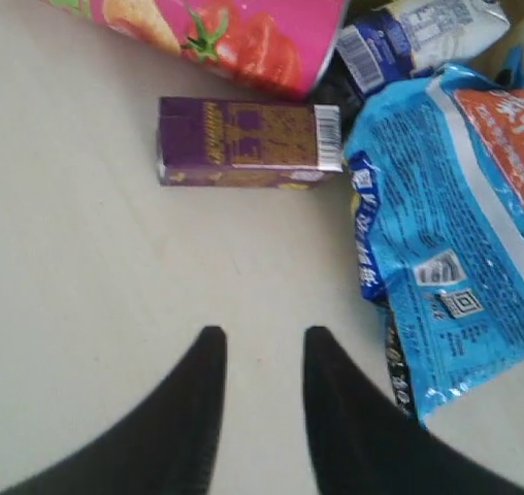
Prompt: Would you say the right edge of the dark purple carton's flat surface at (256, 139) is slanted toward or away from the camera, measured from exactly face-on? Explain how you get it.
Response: Normal (right, down, forward): (0.23, -0.06, -0.97)
Result: Away from the camera.

